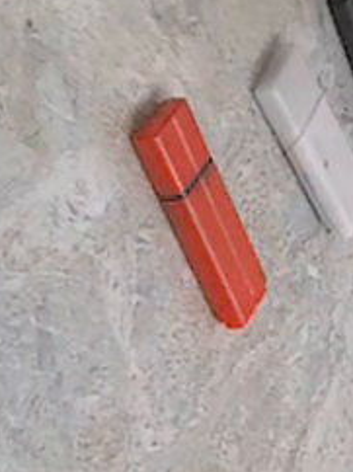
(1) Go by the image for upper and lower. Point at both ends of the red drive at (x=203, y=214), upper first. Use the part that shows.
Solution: (x=153, y=107) and (x=252, y=322)
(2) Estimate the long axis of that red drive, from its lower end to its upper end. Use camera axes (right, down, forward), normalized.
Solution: (-0.41, -0.79, -0.45)
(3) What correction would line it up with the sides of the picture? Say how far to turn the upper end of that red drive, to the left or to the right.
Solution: Turn it to the right by 25 degrees.
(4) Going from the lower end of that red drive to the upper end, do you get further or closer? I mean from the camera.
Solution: Closer.
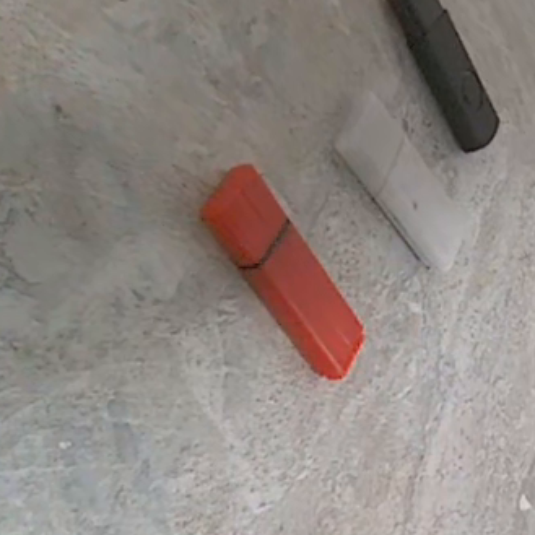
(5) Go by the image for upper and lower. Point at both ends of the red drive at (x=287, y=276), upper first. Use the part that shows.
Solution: (x=221, y=178) and (x=351, y=371)
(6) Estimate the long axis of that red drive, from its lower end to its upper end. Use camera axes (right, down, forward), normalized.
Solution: (-0.52, -0.74, -0.43)
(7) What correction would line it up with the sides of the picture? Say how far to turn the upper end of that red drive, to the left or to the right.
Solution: Turn it to the right by 34 degrees.
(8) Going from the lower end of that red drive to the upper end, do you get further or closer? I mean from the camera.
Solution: Closer.
